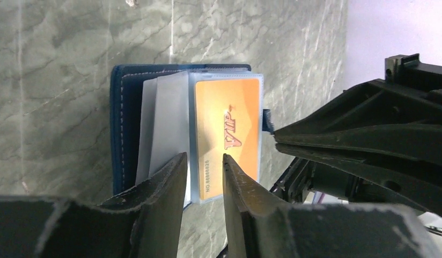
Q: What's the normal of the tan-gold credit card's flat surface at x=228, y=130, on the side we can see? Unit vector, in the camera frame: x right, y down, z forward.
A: x=0.60, y=0.20, z=-0.78
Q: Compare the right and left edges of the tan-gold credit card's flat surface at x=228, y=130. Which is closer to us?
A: left
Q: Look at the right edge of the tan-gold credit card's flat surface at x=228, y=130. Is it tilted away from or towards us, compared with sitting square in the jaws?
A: away
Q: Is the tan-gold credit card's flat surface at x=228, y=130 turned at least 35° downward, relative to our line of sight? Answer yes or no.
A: no
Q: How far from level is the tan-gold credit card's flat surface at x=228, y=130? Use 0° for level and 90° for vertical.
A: 14°
